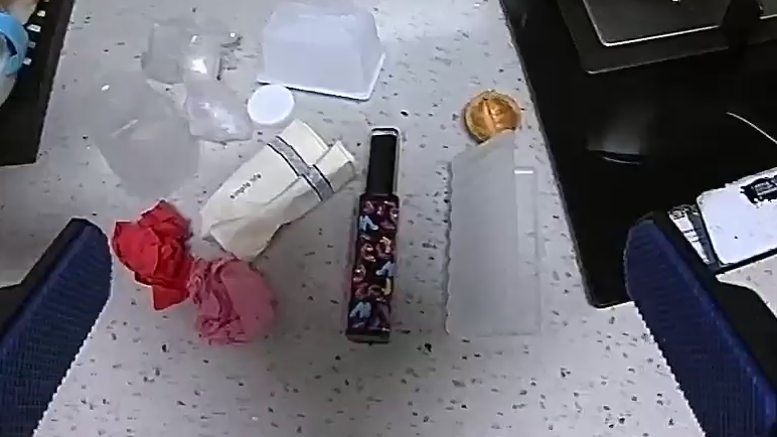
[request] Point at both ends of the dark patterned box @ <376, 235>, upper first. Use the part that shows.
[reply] <384, 127> and <366, 343>
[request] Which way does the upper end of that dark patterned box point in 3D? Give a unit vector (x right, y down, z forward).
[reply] [0.06, -0.90, 0.43]
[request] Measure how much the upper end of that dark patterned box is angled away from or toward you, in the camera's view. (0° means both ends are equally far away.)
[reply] 24 deg away
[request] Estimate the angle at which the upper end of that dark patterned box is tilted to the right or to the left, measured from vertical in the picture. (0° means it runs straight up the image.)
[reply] 5 deg right
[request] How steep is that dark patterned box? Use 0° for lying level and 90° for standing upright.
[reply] 3 deg
